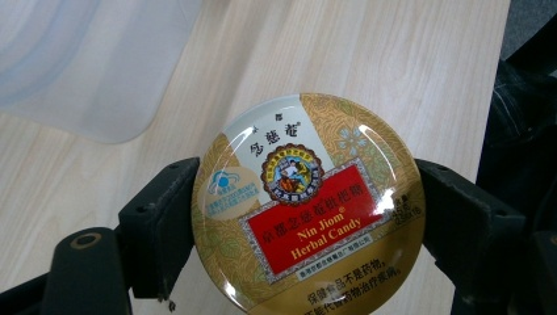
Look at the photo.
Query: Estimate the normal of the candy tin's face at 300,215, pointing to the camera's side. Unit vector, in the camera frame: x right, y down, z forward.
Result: (0.03, -0.08, -1.00)
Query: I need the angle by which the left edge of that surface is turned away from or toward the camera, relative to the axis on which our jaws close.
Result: 2 degrees toward the camera
